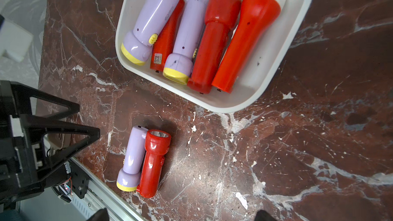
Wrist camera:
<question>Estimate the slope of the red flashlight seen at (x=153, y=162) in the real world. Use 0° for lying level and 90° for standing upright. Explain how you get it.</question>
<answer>Ends: upper (x=160, y=130); lower (x=146, y=197)
Axis, lower to upper (right, down, forward): (0.26, -0.95, -0.15)
Up: (-0.34, -0.06, -0.94)
Result: 6 deg</answer>
